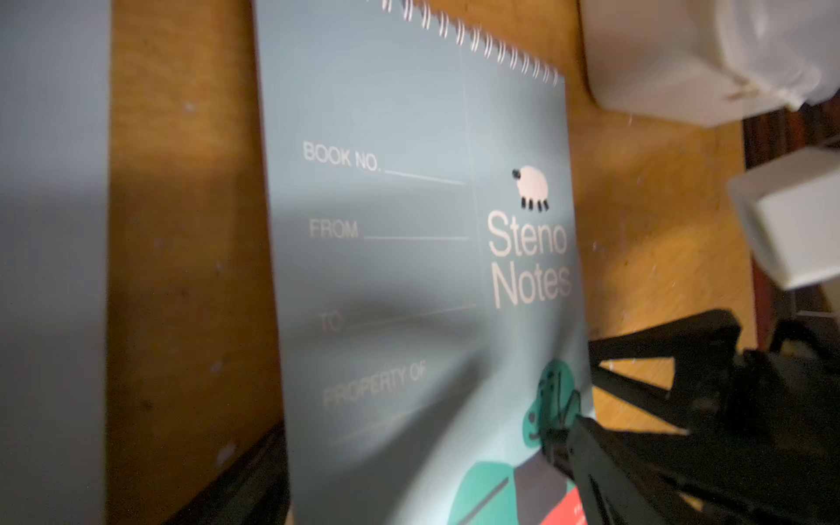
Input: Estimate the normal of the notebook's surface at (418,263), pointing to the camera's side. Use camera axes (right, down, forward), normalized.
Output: [0.54, -0.07, -0.84]
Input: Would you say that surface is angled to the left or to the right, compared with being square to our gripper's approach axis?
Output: right
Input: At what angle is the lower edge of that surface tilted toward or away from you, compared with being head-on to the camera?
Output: 5 degrees toward
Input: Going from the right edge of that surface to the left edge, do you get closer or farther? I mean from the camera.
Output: closer
